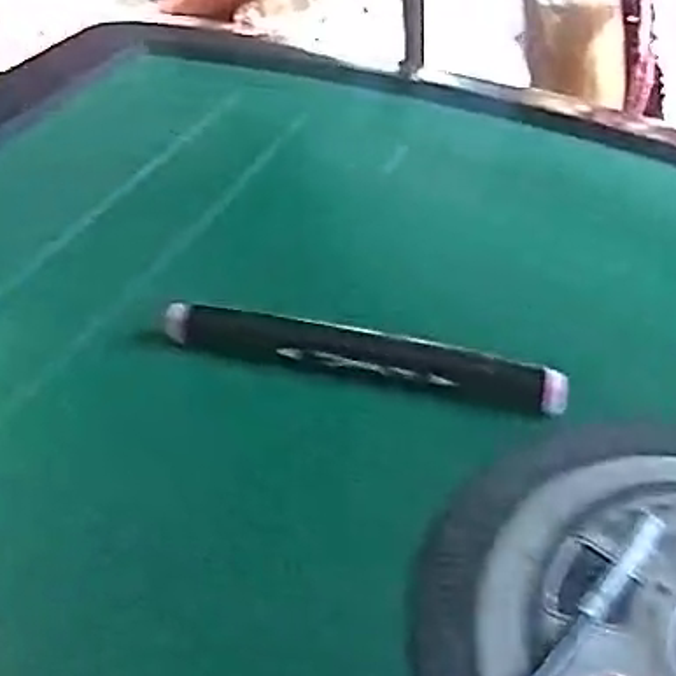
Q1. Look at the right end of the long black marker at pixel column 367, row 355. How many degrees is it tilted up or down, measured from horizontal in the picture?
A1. 10 degrees down.

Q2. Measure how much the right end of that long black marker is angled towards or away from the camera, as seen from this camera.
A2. 1 degree towards the camera.

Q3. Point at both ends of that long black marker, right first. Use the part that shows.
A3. column 567, row 395 and column 162, row 321

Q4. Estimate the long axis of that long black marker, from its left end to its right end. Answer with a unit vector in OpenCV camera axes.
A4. x=0.99, y=0.14, z=-0.04

